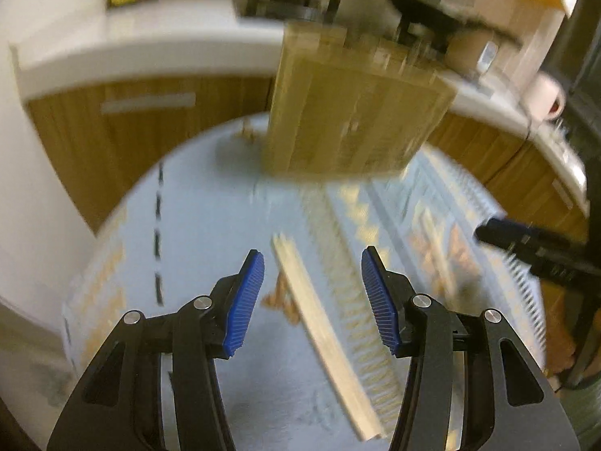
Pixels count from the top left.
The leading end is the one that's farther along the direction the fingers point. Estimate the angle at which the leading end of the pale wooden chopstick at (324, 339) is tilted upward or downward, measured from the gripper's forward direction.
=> 41° upward.
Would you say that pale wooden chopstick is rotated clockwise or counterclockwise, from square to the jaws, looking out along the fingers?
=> Counterclockwise.
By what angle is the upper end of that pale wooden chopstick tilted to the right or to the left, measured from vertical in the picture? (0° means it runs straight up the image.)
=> 26° to the left.
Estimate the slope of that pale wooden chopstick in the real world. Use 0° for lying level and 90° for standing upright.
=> 0°.
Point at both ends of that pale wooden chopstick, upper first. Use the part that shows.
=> (279, 234) and (376, 437)
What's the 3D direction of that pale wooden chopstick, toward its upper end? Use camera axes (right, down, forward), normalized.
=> x=-0.37, y=-0.83, z=0.42
